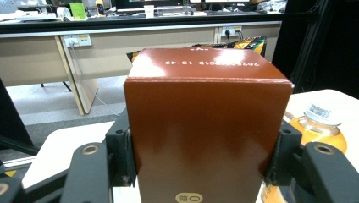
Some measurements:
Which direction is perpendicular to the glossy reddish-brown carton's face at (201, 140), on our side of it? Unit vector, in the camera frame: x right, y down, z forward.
[0.01, 0.46, -0.89]
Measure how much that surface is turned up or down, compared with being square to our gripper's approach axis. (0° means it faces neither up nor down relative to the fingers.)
down by 10 degrees
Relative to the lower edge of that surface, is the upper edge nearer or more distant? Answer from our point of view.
nearer
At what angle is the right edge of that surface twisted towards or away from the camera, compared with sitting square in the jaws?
away by 1 degree
